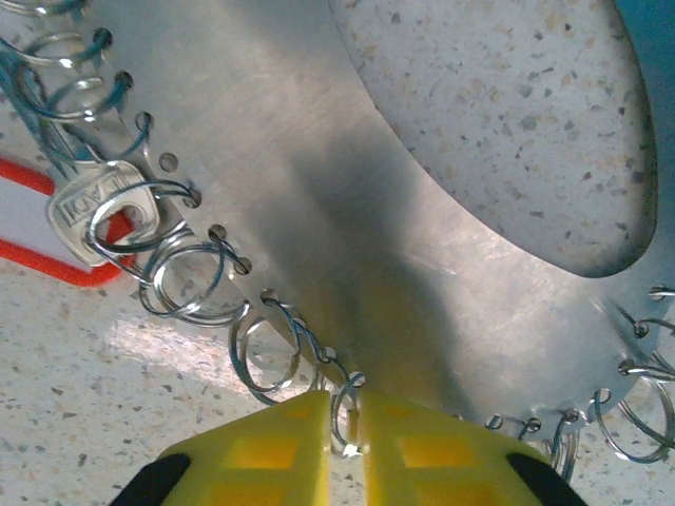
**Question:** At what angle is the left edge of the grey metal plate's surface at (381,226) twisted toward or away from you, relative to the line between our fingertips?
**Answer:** 2 degrees away from me.

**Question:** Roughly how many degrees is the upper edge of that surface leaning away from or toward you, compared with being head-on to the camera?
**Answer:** 7 degrees toward me.

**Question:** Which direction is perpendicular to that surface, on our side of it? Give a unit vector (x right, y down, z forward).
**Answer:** (-0.05, 0.18, -0.98)

